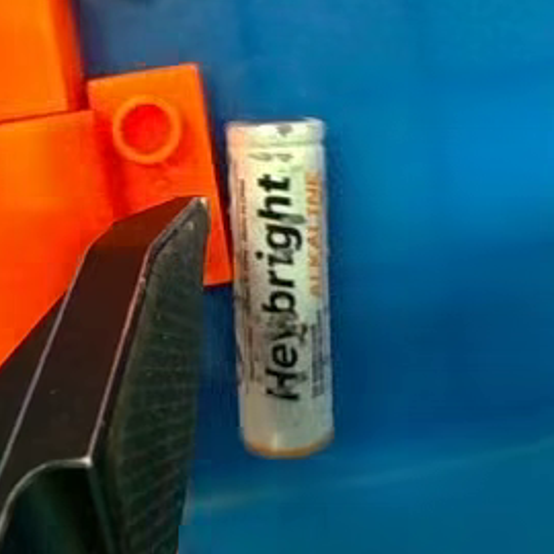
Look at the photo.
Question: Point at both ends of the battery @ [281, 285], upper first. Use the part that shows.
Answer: [271, 122] and [291, 457]

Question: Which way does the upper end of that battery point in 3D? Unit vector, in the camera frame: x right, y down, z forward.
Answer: x=-0.06, y=-0.97, z=-0.22

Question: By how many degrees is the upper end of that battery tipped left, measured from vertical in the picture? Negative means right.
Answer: 3

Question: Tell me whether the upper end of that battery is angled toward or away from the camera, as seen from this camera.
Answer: toward the camera

